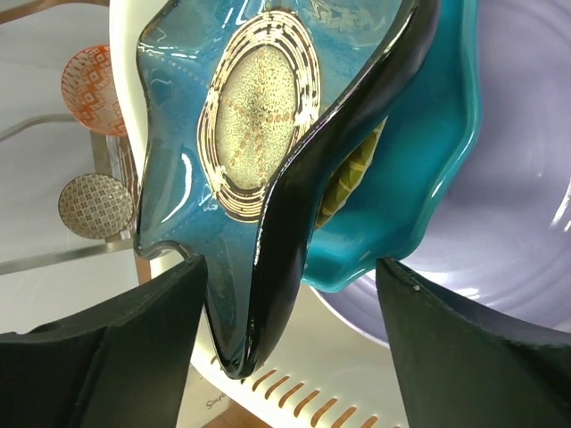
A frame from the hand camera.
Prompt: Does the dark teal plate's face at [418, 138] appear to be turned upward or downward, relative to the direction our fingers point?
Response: up

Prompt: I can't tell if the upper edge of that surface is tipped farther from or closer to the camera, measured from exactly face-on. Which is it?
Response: closer

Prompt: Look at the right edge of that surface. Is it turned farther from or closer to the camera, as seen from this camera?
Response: closer

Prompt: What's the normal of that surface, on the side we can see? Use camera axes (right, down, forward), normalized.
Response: (-0.61, 0.34, -0.71)

